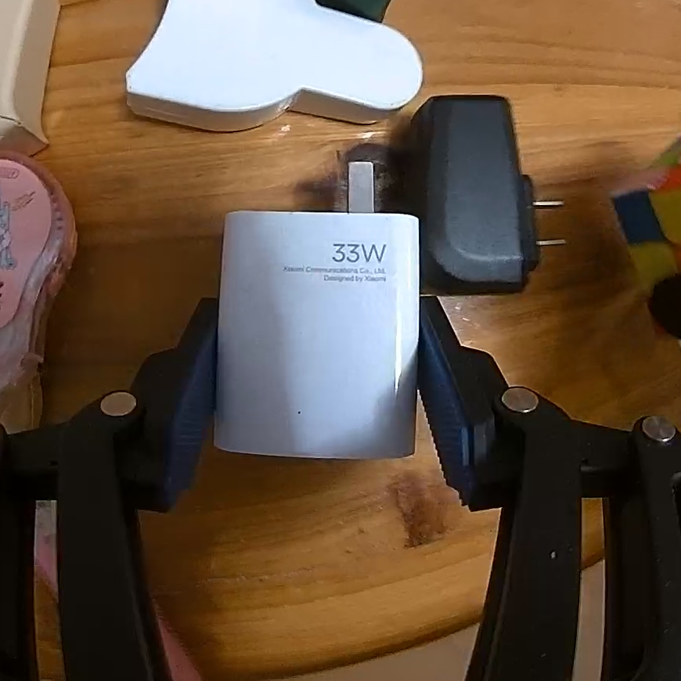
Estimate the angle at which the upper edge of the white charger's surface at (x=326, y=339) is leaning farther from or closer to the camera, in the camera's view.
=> 1° closer
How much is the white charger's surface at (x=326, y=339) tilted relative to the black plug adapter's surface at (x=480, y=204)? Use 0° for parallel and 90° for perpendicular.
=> 6°
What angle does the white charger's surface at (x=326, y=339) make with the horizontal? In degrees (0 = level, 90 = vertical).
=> 9°
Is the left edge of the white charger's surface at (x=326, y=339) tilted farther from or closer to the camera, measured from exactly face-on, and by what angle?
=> 2° closer
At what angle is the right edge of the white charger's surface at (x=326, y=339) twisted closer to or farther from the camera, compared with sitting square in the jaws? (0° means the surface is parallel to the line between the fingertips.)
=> 0°
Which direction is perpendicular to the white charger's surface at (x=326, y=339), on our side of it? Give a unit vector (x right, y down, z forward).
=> (0.06, 0.03, -1.00)
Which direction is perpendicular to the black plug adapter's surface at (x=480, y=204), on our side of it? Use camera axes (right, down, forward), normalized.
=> (0.16, 0.05, -0.99)
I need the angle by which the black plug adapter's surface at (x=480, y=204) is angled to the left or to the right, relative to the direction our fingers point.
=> 6° right
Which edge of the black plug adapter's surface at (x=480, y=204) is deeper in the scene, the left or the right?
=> right
